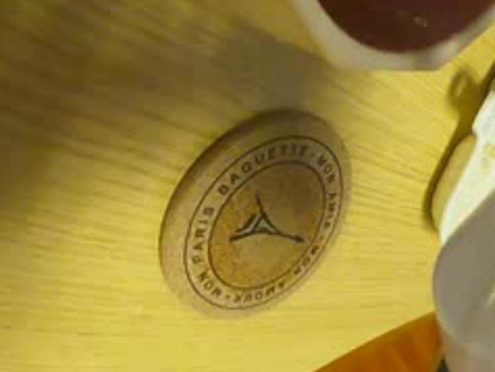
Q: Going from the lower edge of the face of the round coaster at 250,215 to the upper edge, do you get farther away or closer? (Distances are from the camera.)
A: closer
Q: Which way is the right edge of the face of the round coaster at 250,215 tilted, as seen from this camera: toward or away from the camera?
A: away from the camera
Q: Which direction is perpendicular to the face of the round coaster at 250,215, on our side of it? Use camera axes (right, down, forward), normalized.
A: (0.66, 0.34, -0.67)
